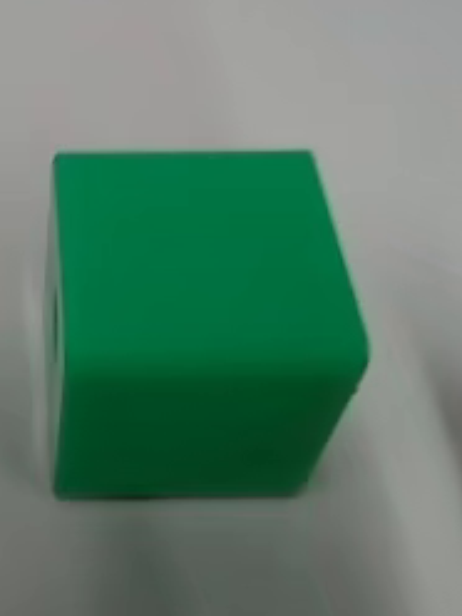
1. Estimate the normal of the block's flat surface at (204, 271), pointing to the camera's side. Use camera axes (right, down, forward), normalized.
(0.21, -0.57, -0.79)
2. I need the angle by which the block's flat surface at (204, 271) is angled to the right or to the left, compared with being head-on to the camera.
to the right by 14 deg
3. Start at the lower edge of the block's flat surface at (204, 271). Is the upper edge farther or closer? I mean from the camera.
farther
